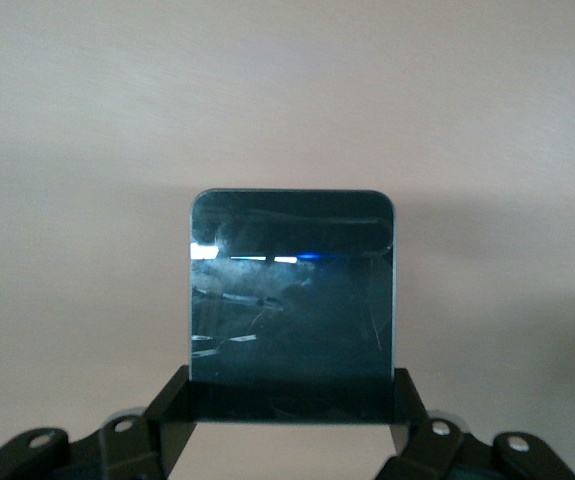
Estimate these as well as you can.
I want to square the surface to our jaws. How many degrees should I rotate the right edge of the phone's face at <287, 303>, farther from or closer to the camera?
0 degrees
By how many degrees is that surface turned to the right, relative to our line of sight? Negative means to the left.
-5
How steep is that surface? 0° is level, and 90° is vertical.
11 degrees
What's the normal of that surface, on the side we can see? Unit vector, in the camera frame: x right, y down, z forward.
x=-0.08, y=0.00, z=-1.00
